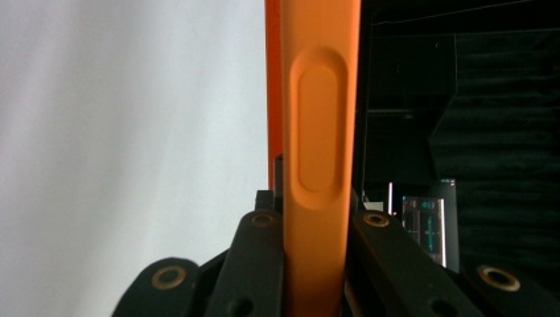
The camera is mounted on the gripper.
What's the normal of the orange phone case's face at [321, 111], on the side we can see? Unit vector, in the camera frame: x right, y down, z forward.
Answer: [-0.02, 0.33, -0.94]
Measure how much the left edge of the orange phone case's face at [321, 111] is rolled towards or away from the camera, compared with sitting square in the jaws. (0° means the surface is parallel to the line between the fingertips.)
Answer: Away by 2°
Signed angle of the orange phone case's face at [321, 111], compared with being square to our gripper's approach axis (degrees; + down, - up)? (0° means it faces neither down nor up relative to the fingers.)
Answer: 1
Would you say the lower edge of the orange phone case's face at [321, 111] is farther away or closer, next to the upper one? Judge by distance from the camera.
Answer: Farther away
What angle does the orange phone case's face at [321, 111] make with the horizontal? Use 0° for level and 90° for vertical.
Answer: 73°
